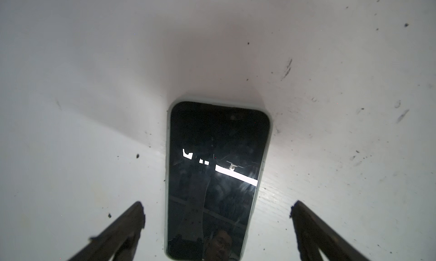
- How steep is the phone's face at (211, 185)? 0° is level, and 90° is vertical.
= 1°
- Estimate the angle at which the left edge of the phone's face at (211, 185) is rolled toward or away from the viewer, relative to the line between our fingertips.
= 0°
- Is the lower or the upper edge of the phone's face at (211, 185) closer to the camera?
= the upper edge
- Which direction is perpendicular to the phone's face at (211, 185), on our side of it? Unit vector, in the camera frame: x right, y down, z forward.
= (0.02, 0.34, -0.94)
